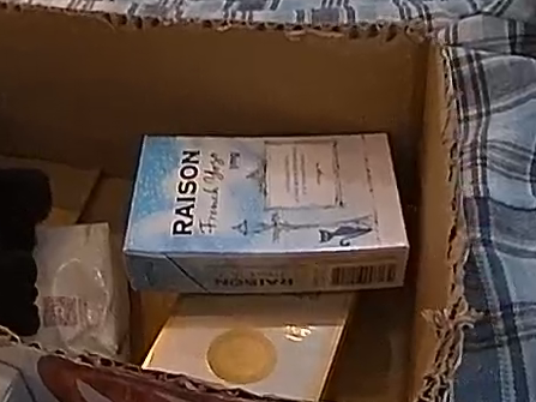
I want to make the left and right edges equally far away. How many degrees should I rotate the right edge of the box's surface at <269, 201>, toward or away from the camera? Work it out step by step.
Normal (right, down, forward): [-0.02, -0.65, -0.76]
Result: Turn it away from the camera by 2°.
